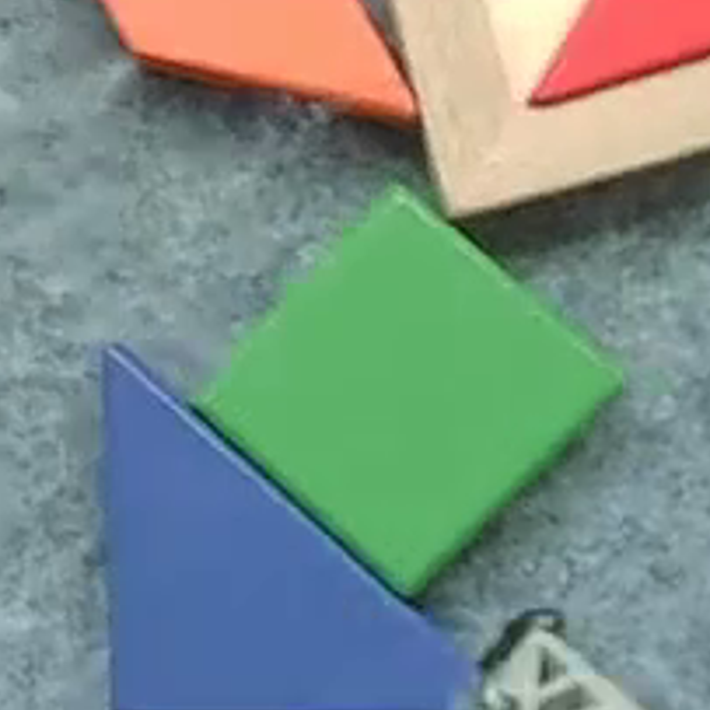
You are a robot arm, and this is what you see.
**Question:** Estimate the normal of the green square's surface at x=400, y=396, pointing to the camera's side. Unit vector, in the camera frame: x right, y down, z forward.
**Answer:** x=0.01, y=-0.04, z=-1.00

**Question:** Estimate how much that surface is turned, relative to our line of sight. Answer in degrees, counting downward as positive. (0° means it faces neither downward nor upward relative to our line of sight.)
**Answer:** -1

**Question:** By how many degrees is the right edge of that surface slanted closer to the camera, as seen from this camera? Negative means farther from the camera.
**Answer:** -2

